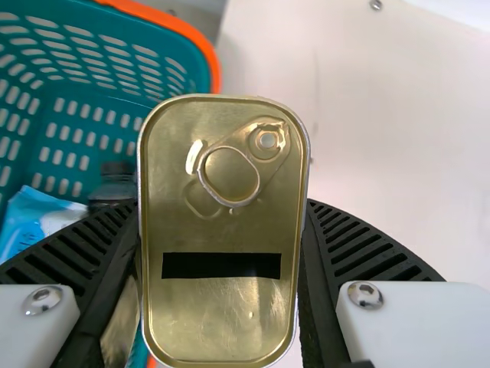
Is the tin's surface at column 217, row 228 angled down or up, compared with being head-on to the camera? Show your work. Normal (right, down, forward): x=0.07, y=0.12, z=-0.99
Result: Down
